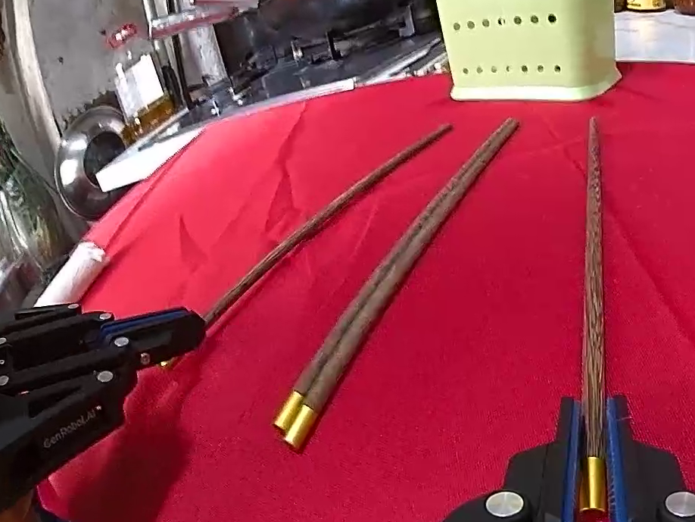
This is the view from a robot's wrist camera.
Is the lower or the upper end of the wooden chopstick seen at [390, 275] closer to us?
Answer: lower
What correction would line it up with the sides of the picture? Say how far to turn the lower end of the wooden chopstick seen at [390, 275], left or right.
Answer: turn it 35° right
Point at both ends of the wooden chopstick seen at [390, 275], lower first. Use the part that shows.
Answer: [287, 444] and [514, 118]
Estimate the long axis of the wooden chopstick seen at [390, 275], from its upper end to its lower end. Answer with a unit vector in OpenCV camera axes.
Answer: (-0.53, 0.63, -0.56)
